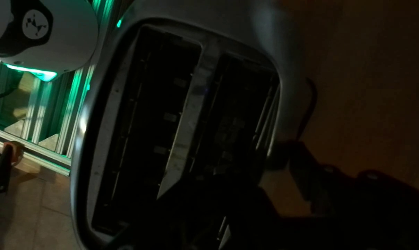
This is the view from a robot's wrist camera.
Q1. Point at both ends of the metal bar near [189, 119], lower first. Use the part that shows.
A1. [164, 199] and [214, 39]

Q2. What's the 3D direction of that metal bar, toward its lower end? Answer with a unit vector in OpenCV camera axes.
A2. [-0.31, 0.93, 0.22]

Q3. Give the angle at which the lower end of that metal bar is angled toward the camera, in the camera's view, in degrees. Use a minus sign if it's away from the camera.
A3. -15

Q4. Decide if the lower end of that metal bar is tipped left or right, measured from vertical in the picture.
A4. Left

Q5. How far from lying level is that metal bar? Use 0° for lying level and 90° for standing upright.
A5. 1 deg

